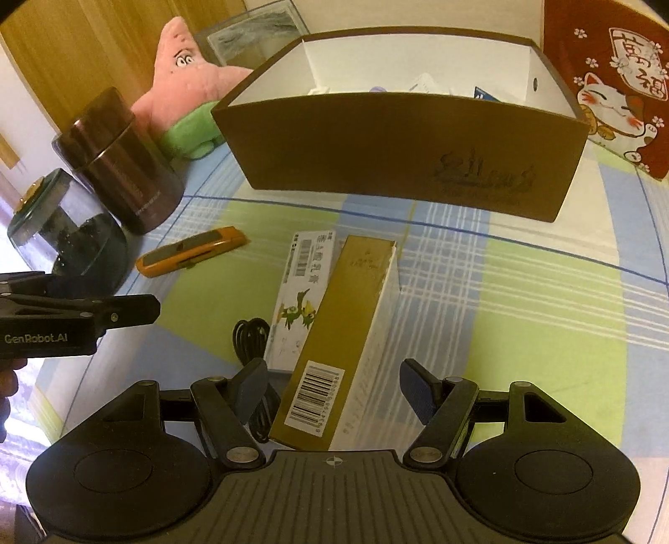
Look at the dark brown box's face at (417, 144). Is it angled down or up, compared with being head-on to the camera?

Down.

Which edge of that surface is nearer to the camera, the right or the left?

Right.

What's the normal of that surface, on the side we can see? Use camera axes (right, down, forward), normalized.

x=-0.30, y=0.85, z=-0.44

